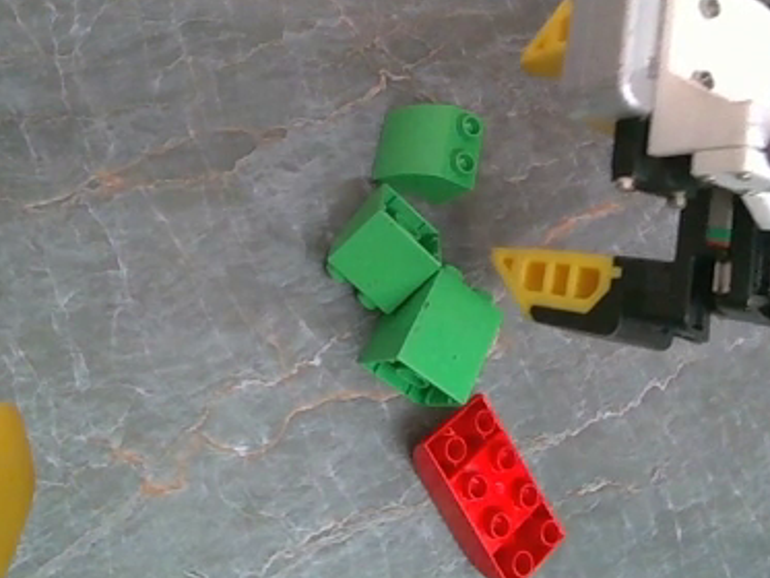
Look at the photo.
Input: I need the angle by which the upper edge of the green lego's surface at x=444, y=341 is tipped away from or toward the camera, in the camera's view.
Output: away by 6 deg
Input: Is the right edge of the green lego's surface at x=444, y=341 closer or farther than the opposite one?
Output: farther
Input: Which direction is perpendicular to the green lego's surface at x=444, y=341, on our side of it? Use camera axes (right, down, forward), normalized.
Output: [0.45, -0.13, -0.88]
